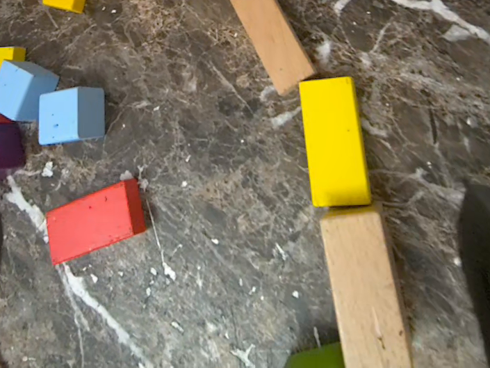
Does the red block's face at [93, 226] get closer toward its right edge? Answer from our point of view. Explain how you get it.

Normal (right, down, forward): [-0.31, 0.11, -0.94]
Result: yep

